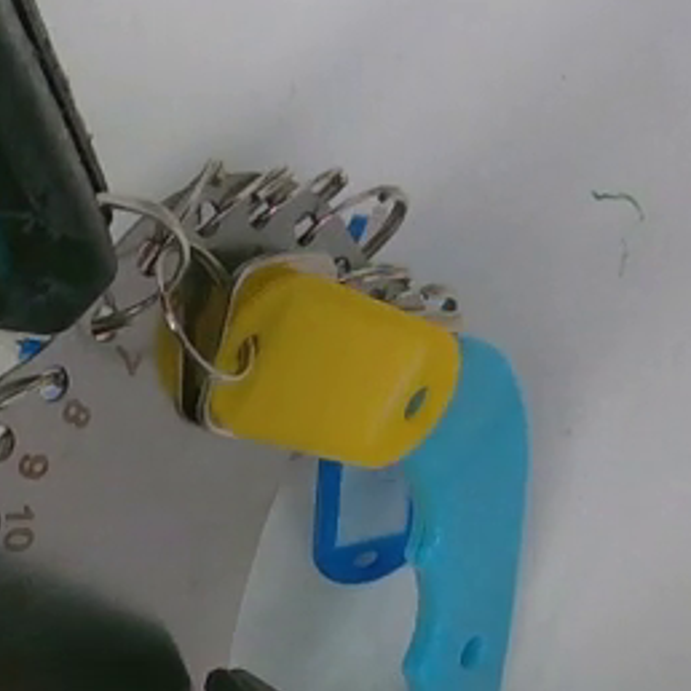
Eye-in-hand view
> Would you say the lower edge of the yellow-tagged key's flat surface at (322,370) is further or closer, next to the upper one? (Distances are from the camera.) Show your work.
Normal (right, down, forward): [0.66, 0.33, -0.68]
Result: Further
